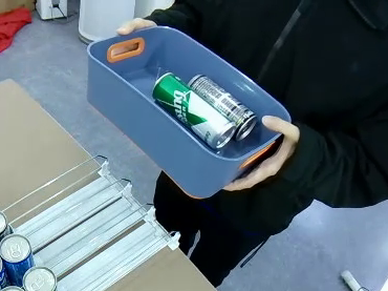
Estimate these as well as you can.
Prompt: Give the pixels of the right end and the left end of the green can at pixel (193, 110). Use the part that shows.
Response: (229, 140) and (155, 82)

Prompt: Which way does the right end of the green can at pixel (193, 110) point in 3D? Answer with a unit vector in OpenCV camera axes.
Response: x=0.72, y=0.62, z=-0.31

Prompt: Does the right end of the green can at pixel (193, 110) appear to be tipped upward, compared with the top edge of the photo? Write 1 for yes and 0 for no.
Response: 0

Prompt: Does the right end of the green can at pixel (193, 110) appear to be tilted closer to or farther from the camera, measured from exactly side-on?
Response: Closer.

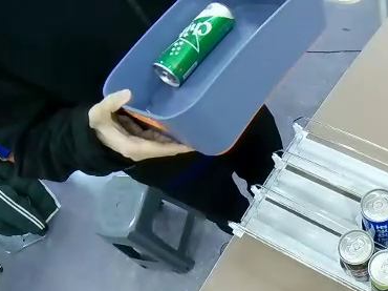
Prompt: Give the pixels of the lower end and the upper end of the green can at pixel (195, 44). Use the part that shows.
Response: (162, 80) and (229, 10)

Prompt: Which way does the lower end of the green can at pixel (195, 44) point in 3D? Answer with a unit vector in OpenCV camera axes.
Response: x=-0.60, y=0.78, z=-0.17

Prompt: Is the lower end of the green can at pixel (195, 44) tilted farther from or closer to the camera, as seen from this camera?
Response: Closer.

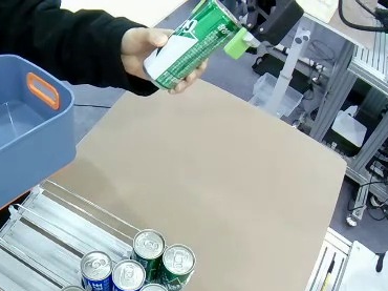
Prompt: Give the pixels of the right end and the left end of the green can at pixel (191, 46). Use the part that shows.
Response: (231, 13) and (152, 79)

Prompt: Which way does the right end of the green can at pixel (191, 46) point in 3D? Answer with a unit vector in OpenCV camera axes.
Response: x=0.75, y=-0.54, z=-0.38

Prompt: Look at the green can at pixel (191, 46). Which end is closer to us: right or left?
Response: Right.

